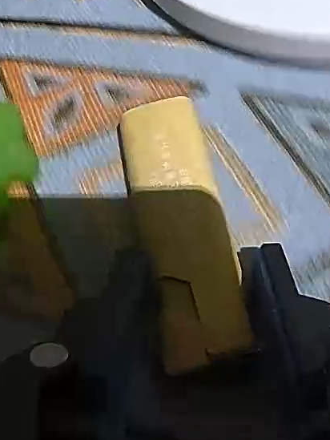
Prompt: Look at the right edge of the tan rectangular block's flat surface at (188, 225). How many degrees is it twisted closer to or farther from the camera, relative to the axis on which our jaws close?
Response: Closer by 4 degrees.

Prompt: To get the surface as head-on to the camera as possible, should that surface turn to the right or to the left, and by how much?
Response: Turn it right by 5 degrees.

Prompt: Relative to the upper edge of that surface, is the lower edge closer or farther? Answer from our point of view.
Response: Closer.

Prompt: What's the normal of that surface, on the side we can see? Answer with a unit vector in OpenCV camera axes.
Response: [-0.12, -0.39, -0.91]

